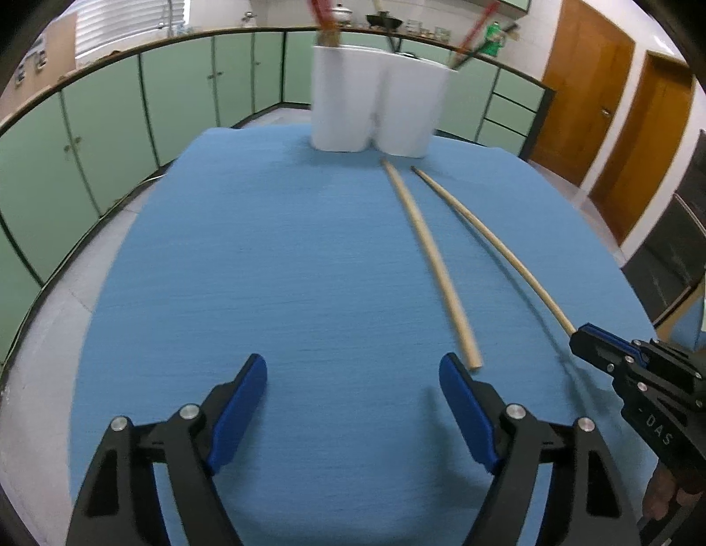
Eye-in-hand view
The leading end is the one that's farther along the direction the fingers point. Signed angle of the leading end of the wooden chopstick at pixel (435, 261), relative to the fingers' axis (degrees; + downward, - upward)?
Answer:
-38
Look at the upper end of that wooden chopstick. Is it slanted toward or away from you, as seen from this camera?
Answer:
away from me
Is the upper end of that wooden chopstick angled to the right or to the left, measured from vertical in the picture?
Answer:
to the left
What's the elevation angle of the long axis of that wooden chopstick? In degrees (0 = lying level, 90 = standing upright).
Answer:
0 degrees
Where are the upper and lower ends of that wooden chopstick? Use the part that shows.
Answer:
(385, 158) and (476, 368)
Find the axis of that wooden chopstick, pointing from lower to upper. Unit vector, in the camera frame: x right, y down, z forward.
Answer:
x=-0.14, y=-0.76, z=0.63
